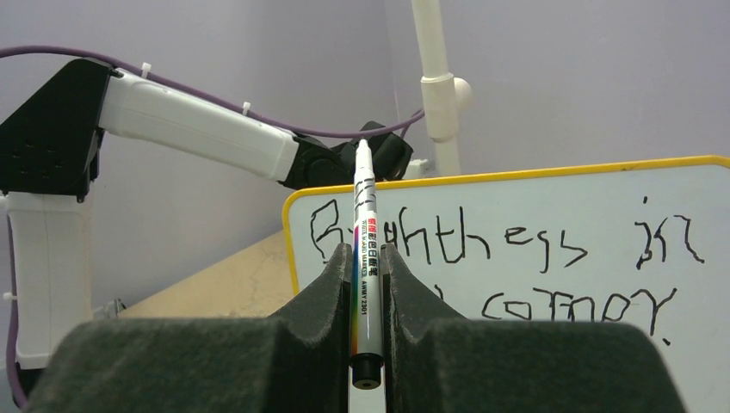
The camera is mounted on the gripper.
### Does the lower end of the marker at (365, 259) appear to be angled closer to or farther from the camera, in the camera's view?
closer

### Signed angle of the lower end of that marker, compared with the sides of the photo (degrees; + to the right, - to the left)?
0

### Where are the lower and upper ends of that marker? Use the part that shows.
(366, 389) and (364, 139)

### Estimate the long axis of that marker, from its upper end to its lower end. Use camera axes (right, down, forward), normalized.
(0.00, 0.58, -0.82)

